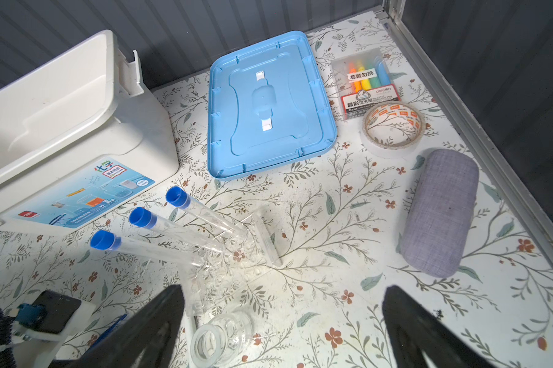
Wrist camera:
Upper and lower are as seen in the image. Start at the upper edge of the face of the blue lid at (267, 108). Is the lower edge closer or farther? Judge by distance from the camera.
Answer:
Closer.
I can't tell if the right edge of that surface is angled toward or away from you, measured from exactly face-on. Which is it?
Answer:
Toward me.
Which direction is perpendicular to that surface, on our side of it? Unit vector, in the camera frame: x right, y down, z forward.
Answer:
x=-0.27, y=-0.41, z=-0.87
